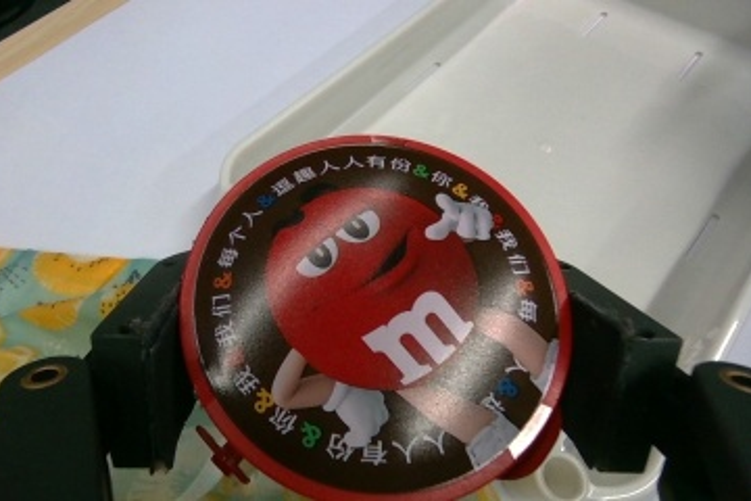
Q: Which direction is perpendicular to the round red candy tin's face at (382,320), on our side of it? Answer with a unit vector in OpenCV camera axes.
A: (0.14, -0.40, -0.91)
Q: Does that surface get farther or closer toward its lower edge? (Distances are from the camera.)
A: Closer.
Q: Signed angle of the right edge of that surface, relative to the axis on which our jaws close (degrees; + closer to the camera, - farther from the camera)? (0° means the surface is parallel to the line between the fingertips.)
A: -1
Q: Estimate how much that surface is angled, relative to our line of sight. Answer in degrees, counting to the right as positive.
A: 9
